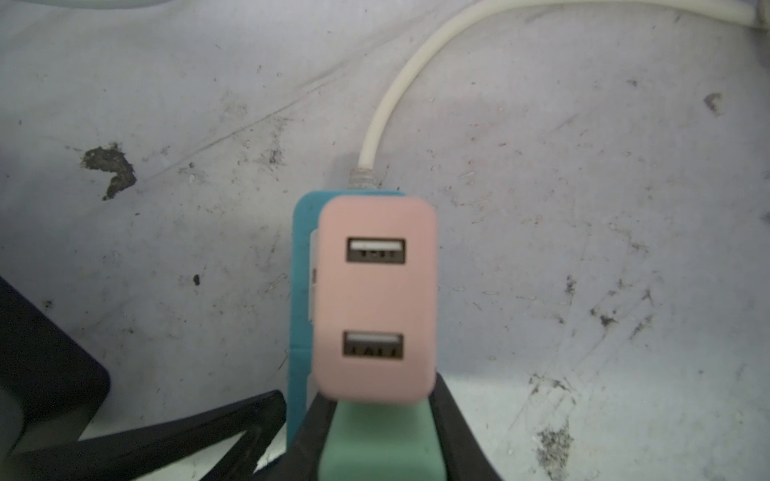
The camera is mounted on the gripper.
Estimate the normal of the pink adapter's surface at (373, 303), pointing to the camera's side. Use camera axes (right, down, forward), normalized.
x=-0.05, y=-0.04, z=-1.00

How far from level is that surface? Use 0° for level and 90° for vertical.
1 degree

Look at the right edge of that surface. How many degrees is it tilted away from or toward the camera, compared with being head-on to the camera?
toward by 5 degrees

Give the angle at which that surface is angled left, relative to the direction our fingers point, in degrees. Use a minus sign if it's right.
5

